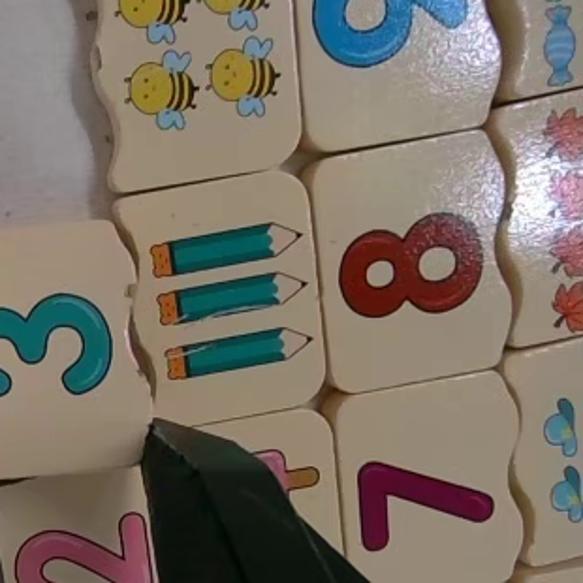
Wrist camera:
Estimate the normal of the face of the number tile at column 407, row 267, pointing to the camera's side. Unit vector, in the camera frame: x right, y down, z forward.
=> x=0.40, y=0.08, z=-0.91
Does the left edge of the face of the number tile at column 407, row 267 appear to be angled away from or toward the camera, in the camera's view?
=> Toward
